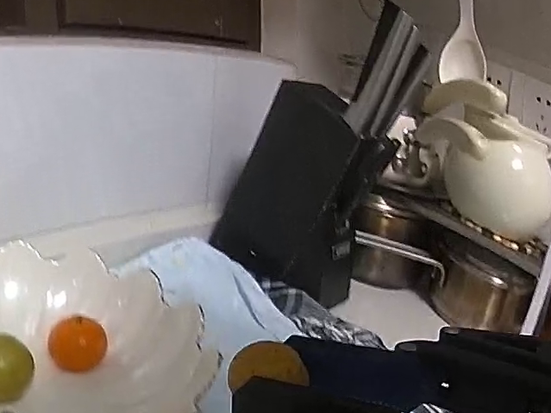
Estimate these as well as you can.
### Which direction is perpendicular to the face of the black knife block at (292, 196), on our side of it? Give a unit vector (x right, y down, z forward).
x=-0.55, y=0.15, z=-0.82

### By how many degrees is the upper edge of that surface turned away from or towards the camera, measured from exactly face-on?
towards the camera by 9°

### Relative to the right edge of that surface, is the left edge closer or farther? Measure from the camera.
farther

